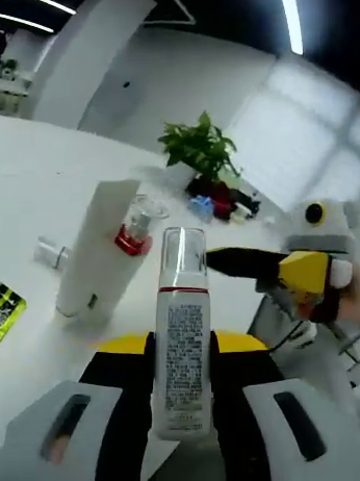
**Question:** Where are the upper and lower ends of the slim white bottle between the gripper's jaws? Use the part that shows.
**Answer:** (182,228) and (183,440)

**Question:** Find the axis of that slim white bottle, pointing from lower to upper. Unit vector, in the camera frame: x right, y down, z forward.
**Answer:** (-0.01, -0.88, 0.47)

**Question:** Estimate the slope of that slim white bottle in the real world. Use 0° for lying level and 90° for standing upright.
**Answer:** 28 degrees

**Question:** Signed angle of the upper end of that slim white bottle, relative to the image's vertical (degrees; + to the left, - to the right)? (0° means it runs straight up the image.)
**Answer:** 0

